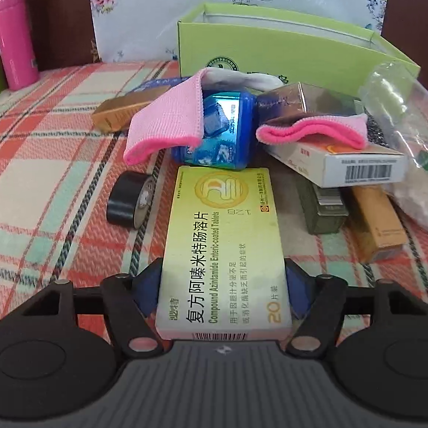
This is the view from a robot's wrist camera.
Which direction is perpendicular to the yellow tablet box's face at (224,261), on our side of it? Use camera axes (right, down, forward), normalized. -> (0.00, -0.69, -0.72)
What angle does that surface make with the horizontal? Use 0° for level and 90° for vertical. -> 5°.
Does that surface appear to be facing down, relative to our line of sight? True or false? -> False.
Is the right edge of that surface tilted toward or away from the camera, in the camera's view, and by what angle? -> 2° away.
